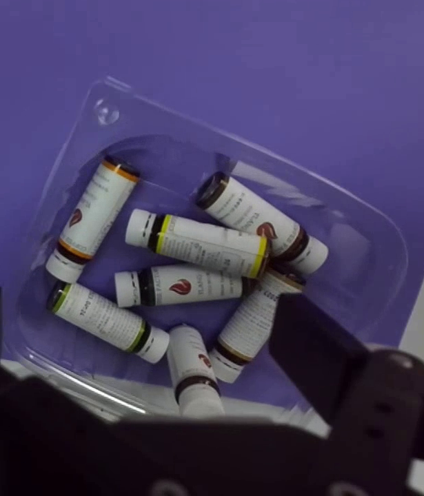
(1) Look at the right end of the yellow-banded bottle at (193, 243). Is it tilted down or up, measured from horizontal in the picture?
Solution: down
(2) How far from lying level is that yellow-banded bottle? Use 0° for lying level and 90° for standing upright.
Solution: 16°
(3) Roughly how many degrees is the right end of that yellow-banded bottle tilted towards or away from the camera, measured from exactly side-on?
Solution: 0°
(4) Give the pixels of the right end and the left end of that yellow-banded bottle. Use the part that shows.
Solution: (265, 264) and (127, 224)
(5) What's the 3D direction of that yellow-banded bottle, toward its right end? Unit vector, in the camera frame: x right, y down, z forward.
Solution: (0.96, 0.29, 0.03)
